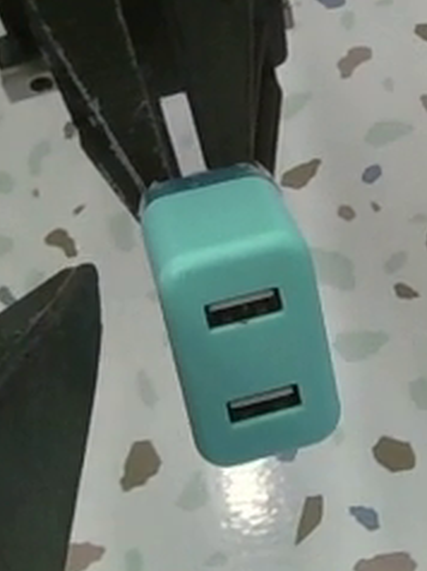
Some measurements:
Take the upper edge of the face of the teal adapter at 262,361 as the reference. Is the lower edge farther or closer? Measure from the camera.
Farther.
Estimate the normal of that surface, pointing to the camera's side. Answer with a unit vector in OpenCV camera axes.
x=0.09, y=0.36, z=-0.93
